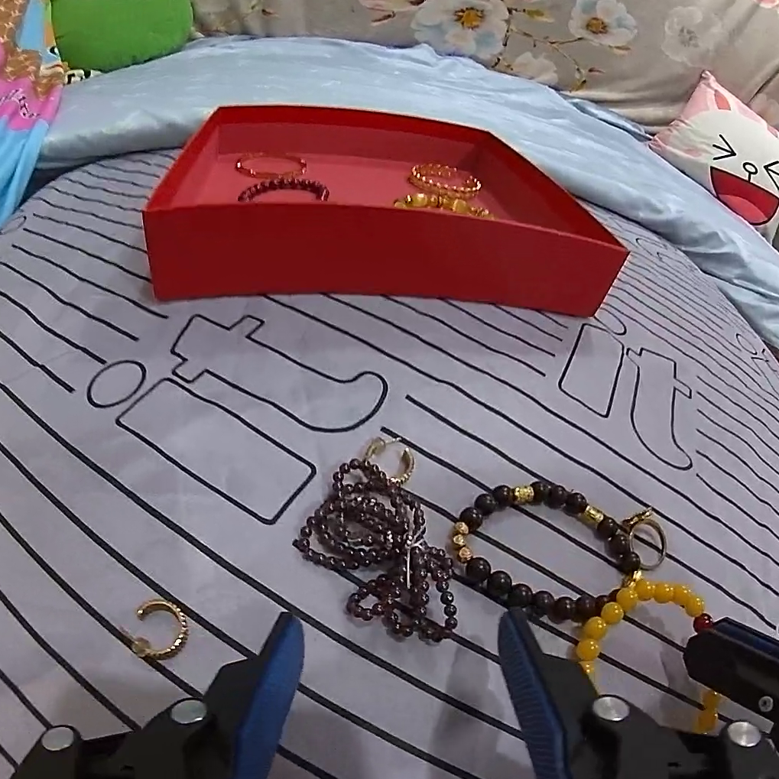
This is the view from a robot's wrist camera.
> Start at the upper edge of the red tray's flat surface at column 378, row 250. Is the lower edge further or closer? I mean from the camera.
Further.
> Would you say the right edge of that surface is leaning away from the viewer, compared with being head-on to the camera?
Yes.
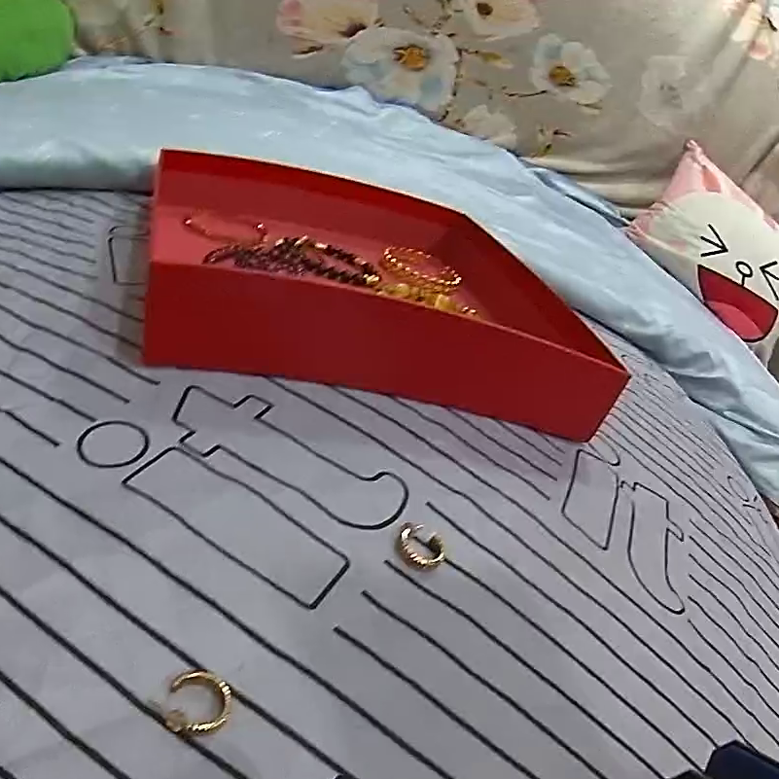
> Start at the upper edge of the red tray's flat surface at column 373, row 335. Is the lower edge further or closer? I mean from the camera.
Further.
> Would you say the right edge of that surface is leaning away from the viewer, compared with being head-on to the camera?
Yes.
